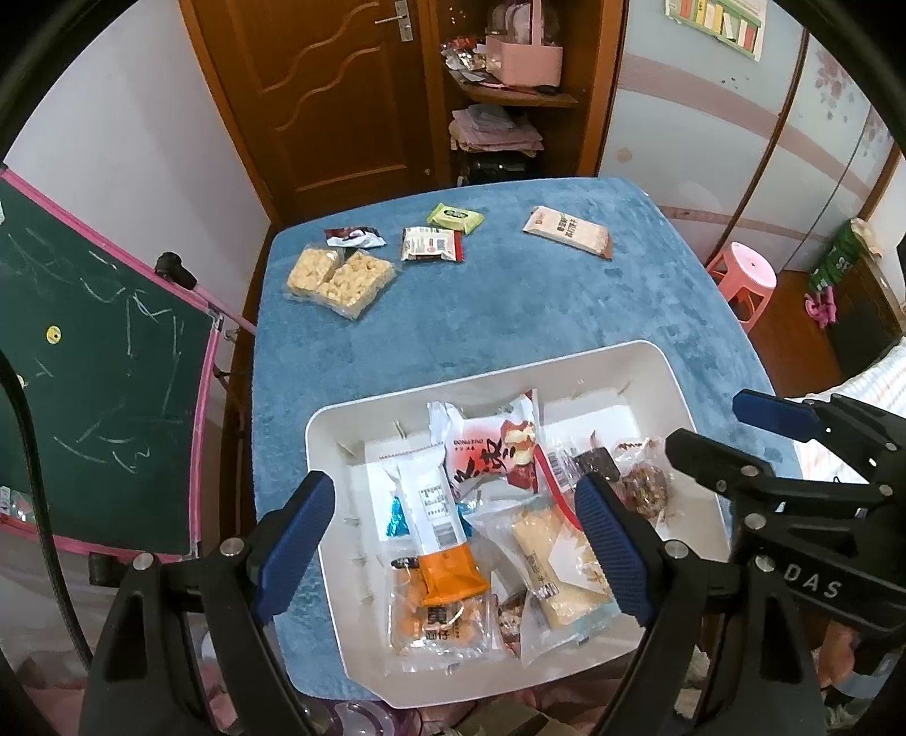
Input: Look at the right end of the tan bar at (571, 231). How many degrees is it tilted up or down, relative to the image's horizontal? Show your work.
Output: Ends: right (614, 248); left (526, 216)
Result: down by 20 degrees
